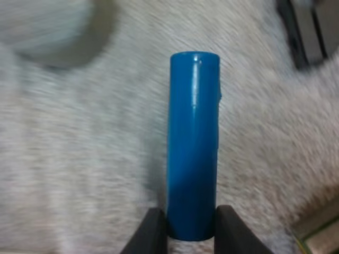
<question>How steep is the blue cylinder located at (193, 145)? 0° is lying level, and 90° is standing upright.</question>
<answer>1 degree</answer>
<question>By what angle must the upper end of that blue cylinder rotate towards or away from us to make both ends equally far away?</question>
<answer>Turn it away from us by 5 degrees</answer>
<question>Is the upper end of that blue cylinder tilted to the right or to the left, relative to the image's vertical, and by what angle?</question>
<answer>Right by 2 degrees</answer>
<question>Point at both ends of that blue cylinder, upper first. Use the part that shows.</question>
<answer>(197, 51) and (189, 241)</answer>
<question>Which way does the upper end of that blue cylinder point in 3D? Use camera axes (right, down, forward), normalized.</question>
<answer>[0.04, -1.00, -0.02]</answer>
